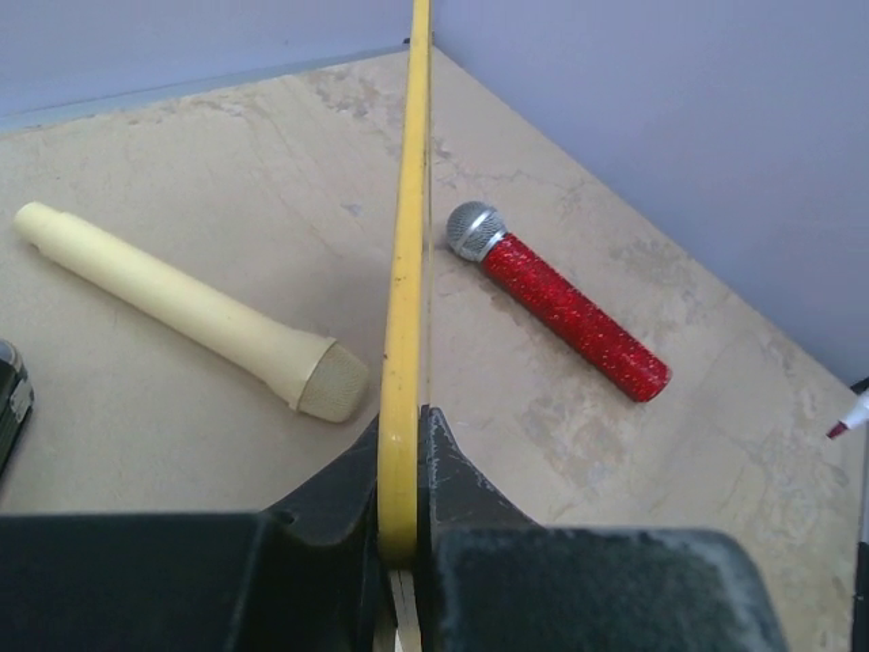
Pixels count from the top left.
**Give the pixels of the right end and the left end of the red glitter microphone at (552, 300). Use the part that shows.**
(658, 392) and (452, 213)

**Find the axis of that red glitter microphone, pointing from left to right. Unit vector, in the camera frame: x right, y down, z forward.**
x=0.74, y=0.66, z=-0.10

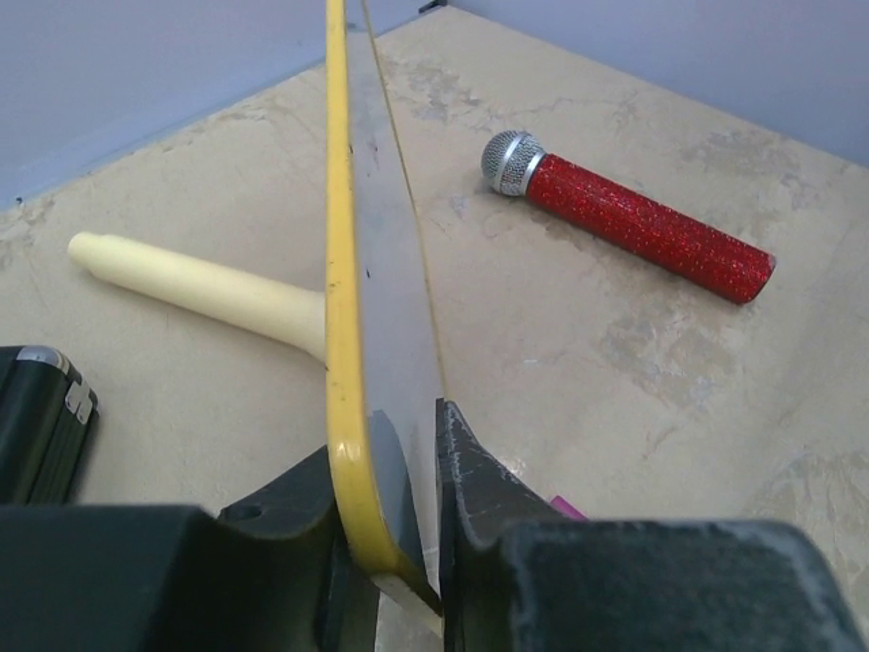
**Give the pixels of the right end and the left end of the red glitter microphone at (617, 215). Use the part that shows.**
(763, 286) and (484, 150)

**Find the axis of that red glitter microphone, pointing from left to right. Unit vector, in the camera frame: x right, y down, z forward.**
x=0.83, y=0.49, z=-0.27

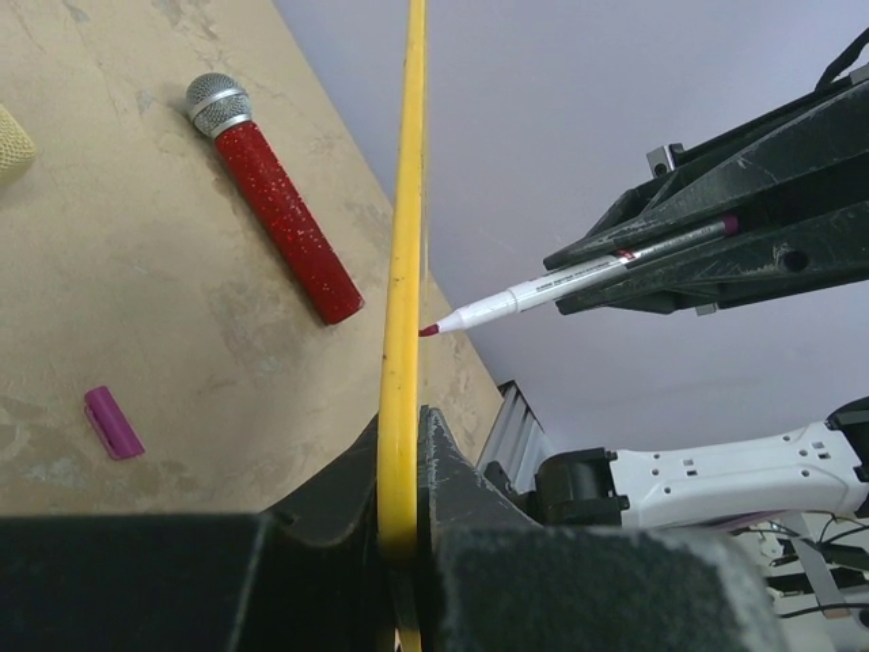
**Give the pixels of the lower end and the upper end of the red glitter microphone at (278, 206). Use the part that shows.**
(347, 317) and (198, 77)

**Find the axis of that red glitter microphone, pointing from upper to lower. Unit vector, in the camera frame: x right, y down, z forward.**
x=0.50, y=0.84, z=0.20

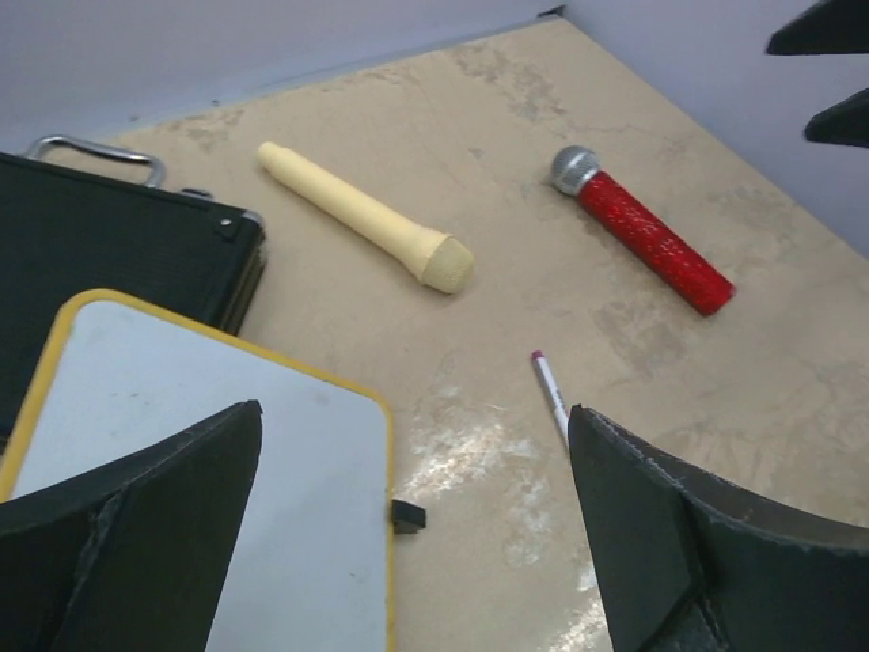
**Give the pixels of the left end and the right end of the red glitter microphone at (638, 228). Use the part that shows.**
(557, 154) and (721, 306)

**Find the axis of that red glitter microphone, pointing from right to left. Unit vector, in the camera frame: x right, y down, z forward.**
x=-0.65, y=-0.72, z=0.25

